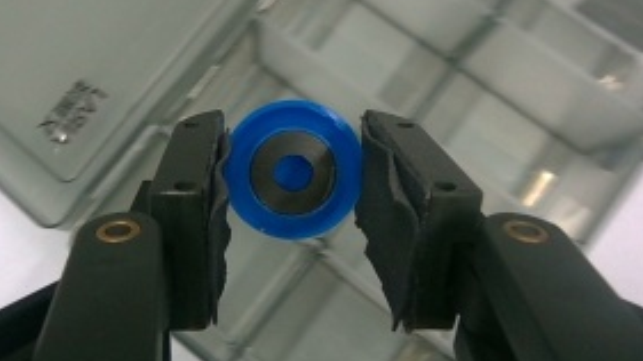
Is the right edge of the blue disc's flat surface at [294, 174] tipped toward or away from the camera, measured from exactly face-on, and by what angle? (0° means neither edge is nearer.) 5° away from the camera
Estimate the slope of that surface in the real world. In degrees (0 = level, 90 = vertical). 13°
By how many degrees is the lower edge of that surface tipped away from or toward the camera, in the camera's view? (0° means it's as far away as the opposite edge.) 4° away from the camera
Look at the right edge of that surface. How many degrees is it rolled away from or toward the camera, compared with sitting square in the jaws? 1° away from the camera
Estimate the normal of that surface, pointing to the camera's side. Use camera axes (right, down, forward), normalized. x=0.14, y=0.08, z=-0.99
